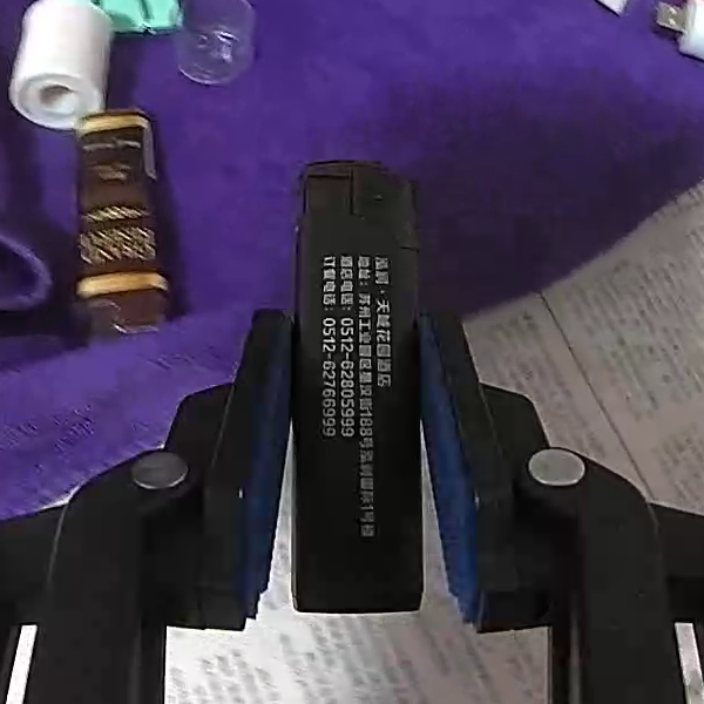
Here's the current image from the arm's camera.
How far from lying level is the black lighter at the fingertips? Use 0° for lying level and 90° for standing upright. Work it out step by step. Ends: upper <361, 161>; lower <356, 614>
Axis, lower to upper (right, down, forward): [0.01, -0.98, 0.20]
Up: [0.10, -0.34, -0.94]
Result: 8 degrees
